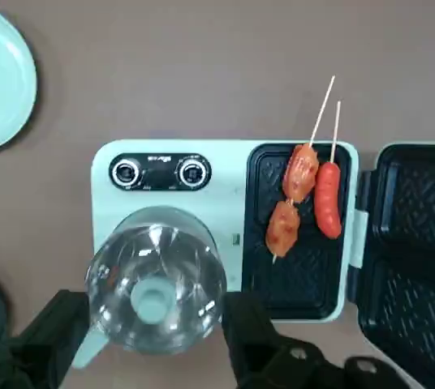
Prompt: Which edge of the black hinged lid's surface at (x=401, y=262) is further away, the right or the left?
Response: Left

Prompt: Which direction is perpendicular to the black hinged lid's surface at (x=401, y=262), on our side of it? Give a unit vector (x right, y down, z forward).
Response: x=-0.94, y=0.03, z=-0.35

